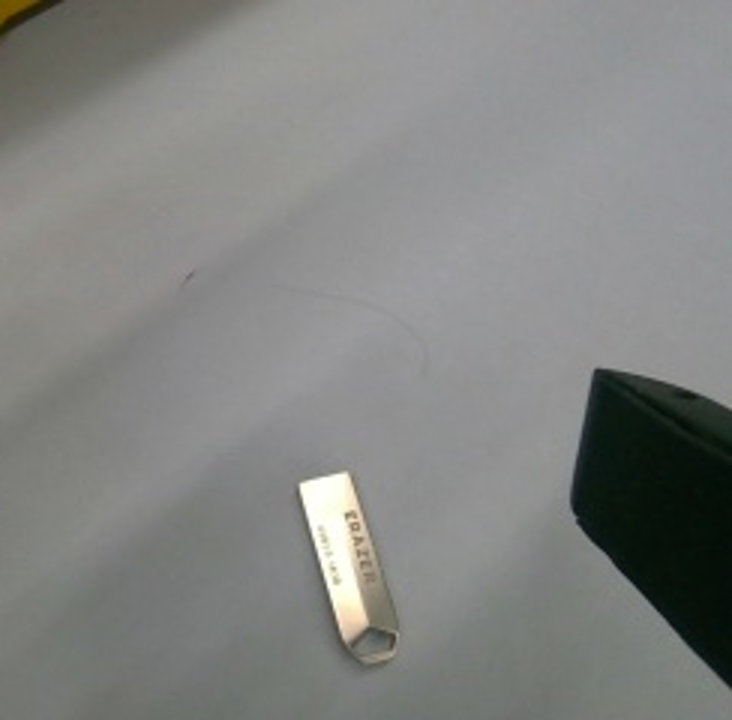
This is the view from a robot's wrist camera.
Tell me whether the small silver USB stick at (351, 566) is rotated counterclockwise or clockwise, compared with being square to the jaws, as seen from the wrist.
Counterclockwise.
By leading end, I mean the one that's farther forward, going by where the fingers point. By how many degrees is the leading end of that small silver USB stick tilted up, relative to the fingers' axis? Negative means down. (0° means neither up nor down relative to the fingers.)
45
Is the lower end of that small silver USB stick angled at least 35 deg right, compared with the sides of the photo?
No.
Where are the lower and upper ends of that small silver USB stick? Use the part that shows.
(380, 663) and (324, 477)
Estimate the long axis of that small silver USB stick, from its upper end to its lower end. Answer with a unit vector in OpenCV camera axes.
x=0.31, y=0.87, z=-0.39
